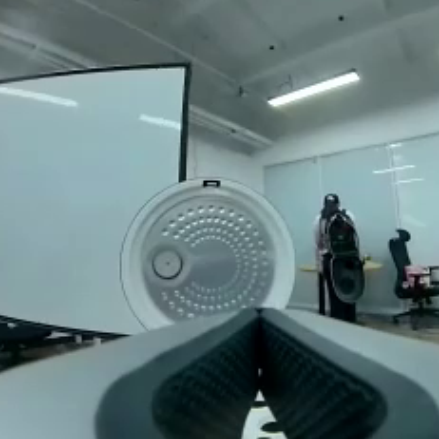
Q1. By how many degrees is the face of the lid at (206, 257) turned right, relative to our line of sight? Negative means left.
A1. 7

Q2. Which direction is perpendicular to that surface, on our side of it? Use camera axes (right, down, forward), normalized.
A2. [0.17, -0.13, -0.98]

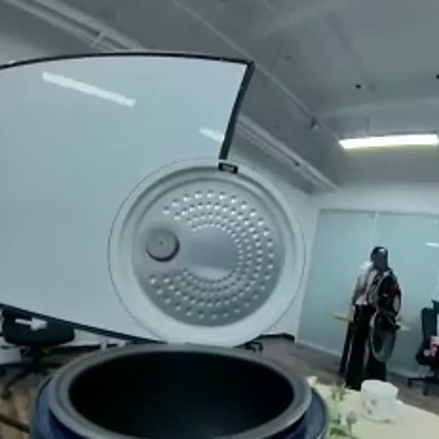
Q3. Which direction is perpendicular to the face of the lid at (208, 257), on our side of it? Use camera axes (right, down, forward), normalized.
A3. [0.04, -0.22, -0.97]

